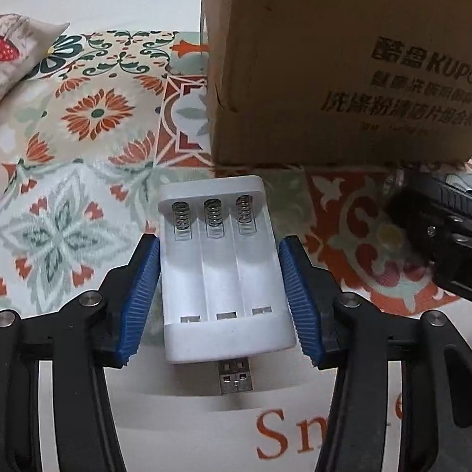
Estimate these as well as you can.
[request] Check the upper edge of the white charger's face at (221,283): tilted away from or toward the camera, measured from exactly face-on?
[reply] away
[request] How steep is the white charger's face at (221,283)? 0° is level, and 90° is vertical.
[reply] 5 deg
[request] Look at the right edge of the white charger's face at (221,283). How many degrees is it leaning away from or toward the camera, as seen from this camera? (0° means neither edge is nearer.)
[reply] 0 deg
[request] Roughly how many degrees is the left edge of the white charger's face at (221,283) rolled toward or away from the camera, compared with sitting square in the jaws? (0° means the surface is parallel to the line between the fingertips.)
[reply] 1 deg away
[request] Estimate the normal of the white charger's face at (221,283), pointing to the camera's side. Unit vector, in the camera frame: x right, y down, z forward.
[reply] (0.04, -0.44, -0.90)
